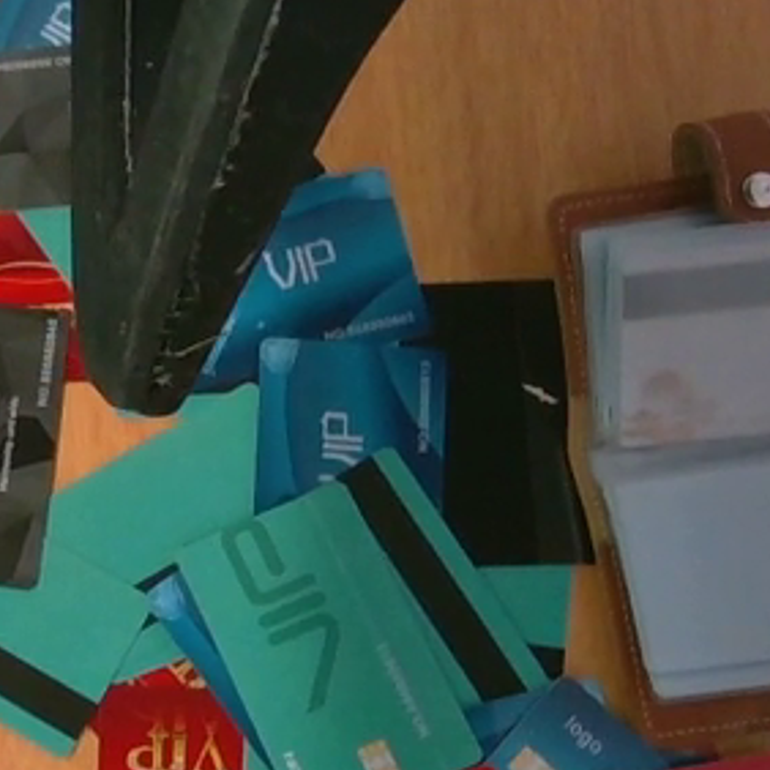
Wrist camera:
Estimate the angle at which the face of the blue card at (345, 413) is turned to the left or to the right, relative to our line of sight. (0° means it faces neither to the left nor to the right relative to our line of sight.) To the right by 17°.
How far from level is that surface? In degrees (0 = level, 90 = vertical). 0°.
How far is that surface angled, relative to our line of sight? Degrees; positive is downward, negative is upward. -11
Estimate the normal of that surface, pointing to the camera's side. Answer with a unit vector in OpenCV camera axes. (0.31, -0.21, -0.93)
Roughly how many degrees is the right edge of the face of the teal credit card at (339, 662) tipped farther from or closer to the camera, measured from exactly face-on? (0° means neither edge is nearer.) Farther from the camera by 16°.
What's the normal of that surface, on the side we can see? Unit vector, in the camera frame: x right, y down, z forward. (0.31, -0.28, -0.91)
